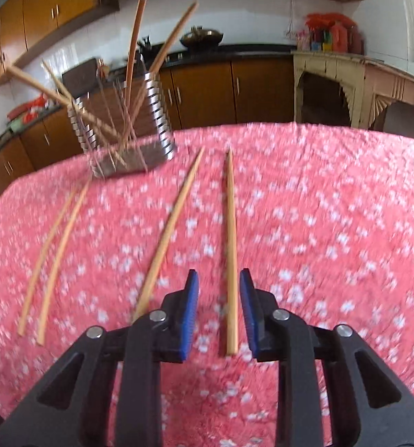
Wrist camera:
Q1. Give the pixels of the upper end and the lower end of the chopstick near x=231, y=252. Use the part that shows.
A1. x=229, y=149 and x=232, y=355

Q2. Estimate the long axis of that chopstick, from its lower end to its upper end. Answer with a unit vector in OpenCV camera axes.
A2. x=0.07, y=-0.71, z=0.70

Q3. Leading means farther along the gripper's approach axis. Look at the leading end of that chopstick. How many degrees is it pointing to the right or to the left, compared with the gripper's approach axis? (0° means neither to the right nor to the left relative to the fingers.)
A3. right by 2°

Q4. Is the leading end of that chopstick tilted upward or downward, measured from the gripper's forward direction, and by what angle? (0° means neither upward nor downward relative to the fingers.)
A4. up by 31°

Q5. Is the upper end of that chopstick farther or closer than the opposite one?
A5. farther

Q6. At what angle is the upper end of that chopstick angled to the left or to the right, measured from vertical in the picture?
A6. left by 1°

